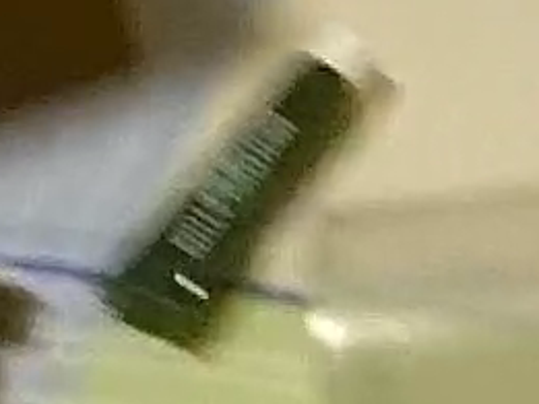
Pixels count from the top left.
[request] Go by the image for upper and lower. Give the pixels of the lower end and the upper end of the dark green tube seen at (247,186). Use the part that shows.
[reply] (137,332) and (359,41)
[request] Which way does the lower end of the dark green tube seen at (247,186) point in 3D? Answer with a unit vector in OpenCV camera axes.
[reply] [-0.53, 0.71, -0.47]
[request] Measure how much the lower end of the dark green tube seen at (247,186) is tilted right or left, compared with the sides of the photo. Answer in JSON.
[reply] {"direction": "left", "degrees": 37}
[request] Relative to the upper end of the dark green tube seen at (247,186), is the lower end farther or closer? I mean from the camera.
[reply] closer
